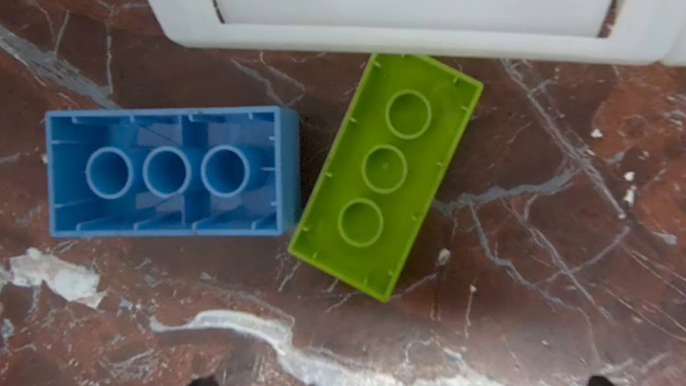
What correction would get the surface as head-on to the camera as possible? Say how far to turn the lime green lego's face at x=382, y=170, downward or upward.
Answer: turn it 2° up
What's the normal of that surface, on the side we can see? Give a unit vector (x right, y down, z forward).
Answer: [-0.19, 0.08, -0.98]
